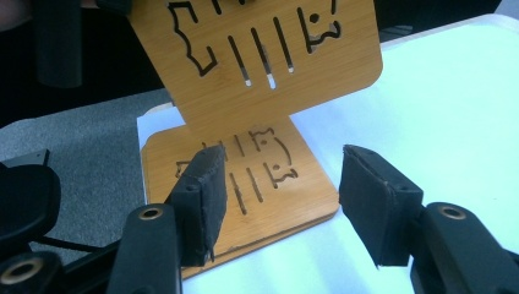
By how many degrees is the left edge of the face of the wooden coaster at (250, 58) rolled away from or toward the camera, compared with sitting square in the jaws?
2° toward

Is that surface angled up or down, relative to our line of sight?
down

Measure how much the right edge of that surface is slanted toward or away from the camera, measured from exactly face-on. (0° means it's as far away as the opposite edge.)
0°

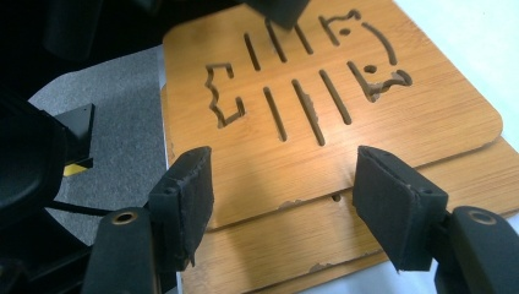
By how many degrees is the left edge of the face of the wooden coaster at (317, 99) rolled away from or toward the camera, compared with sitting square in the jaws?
11° away

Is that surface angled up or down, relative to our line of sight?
up

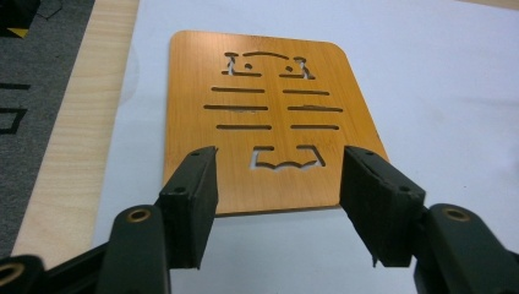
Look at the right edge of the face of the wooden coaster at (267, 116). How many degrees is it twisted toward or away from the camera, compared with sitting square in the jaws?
11° away

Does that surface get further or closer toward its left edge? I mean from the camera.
closer

